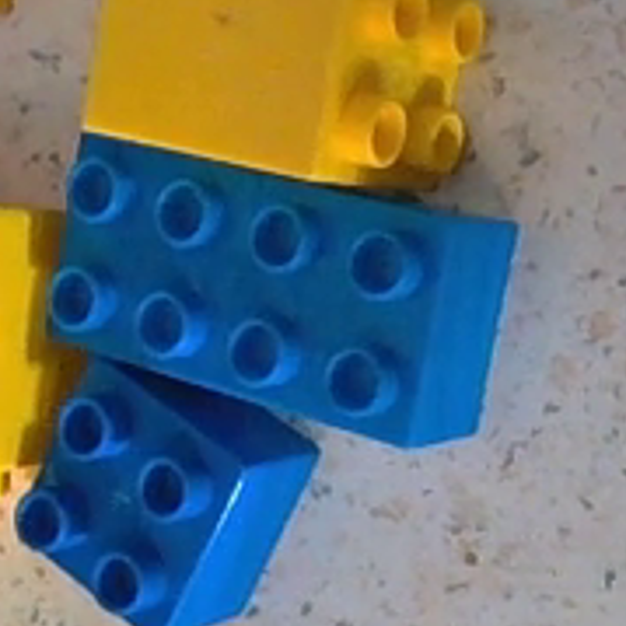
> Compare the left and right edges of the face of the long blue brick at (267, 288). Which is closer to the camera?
Right.
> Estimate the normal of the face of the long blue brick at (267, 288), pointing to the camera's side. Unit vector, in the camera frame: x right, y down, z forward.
(-0.55, 0.05, -0.84)
